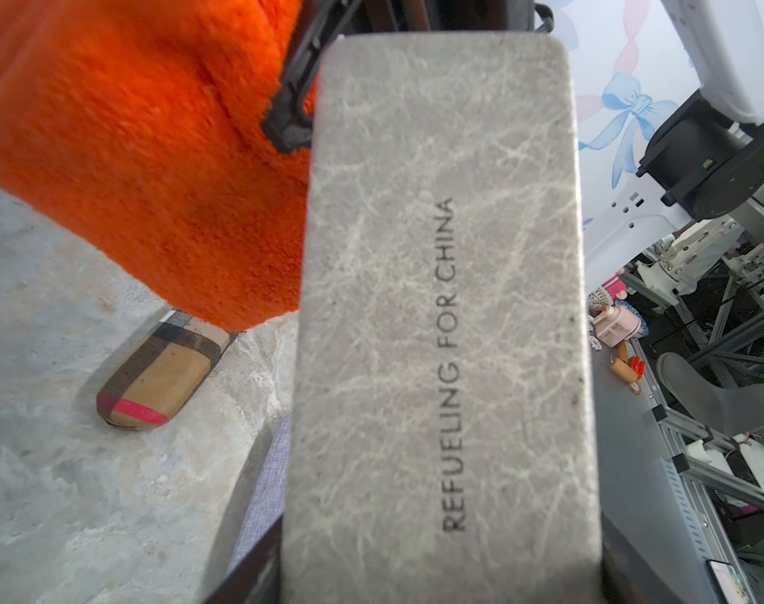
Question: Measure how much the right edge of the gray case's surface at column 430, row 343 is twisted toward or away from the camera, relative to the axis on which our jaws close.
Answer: 2° toward the camera

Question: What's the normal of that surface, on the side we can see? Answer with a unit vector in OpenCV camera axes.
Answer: x=-0.20, y=-0.20, z=-0.96

